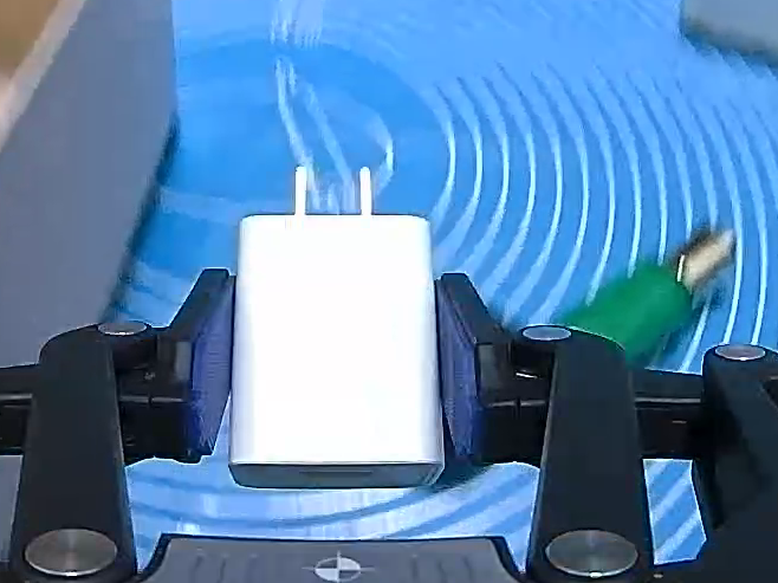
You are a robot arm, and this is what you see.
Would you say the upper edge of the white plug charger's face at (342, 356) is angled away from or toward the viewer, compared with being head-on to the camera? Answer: Away.
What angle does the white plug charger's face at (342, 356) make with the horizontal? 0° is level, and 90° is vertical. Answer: 10°.
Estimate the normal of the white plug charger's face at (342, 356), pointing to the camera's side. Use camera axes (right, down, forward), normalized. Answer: (0.02, -0.41, -0.91)
